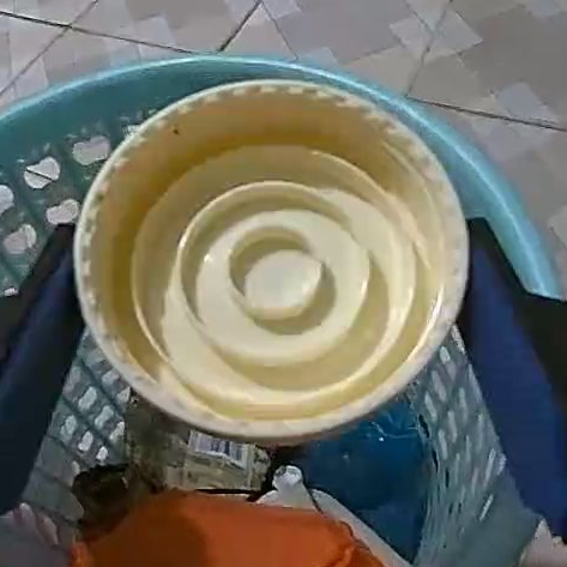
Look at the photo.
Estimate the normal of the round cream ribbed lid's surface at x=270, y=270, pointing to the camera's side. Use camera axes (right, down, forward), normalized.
[-0.02, -0.17, -0.99]
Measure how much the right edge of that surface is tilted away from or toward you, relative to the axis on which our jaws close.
2 degrees toward
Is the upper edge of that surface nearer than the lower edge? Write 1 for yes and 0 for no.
0
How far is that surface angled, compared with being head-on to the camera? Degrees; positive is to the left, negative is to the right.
2
